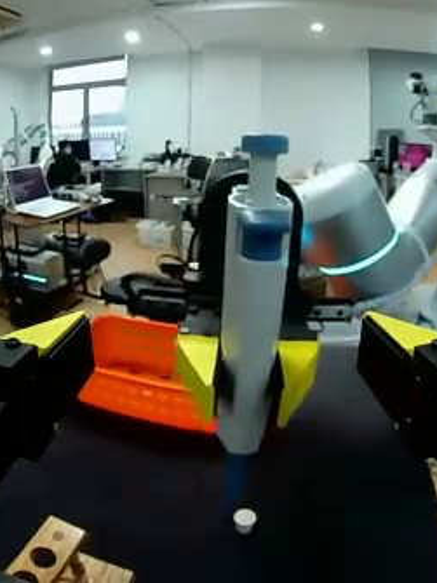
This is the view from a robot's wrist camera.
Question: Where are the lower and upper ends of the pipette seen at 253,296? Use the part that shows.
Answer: 231,457 and 269,133

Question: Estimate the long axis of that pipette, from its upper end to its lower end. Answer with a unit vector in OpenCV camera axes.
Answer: [-0.08, 0.92, 0.38]

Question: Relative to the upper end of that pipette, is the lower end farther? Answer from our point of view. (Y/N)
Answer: Y

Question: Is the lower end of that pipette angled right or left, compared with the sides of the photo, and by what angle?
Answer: Left by 7°.

